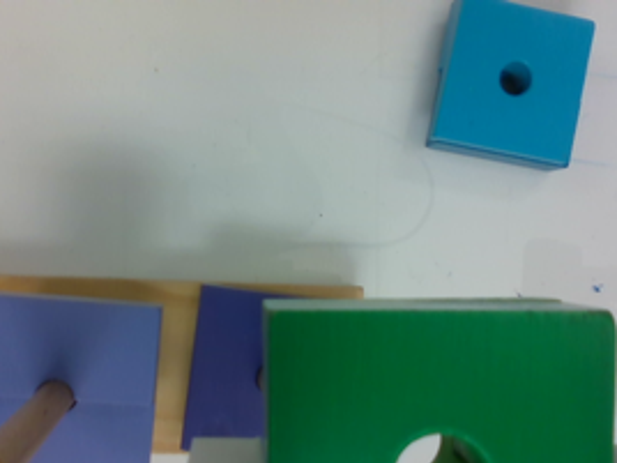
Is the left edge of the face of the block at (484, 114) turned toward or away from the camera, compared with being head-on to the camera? Toward.
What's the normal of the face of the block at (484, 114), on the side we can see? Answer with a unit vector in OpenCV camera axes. x=0.12, y=0.01, z=-0.99
